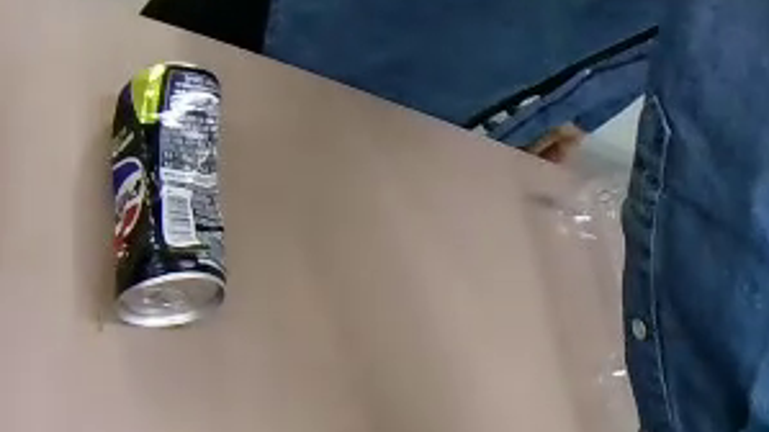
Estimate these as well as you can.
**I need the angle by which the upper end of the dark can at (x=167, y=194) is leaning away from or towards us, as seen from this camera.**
Away from us by 26 degrees.

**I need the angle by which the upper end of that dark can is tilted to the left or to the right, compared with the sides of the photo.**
To the left by 2 degrees.

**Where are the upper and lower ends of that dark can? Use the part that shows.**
(x=167, y=62) and (x=175, y=326)

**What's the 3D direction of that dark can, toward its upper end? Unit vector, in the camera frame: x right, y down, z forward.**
(-0.14, -0.91, 0.38)

